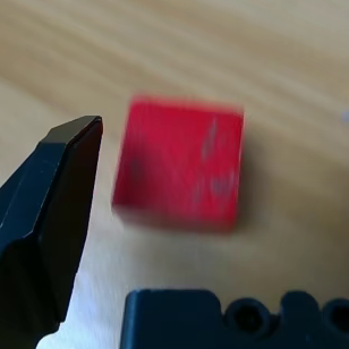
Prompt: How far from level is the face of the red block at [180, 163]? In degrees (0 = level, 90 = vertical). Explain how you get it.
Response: Normal (right, down, forward): (-0.02, -0.26, -0.96)
Up: (-0.03, -0.29, -0.96)
Result: 2 degrees

